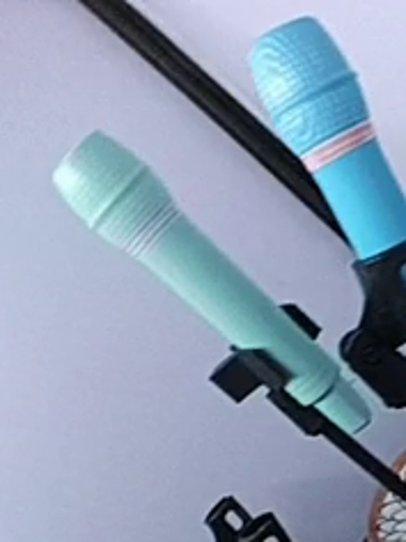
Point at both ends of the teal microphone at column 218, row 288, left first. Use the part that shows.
column 71, row 150 and column 367, row 424
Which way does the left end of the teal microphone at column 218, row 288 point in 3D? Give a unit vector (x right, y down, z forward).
x=-0.73, y=-0.67, z=-0.10
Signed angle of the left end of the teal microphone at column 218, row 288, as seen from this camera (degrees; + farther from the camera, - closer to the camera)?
-8
